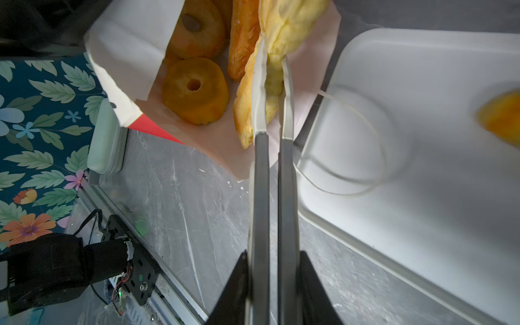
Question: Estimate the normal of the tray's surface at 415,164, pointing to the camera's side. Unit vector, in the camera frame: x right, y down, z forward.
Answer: [-0.51, -0.11, -0.85]

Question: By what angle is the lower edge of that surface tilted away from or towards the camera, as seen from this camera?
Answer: Towards by 6 degrees

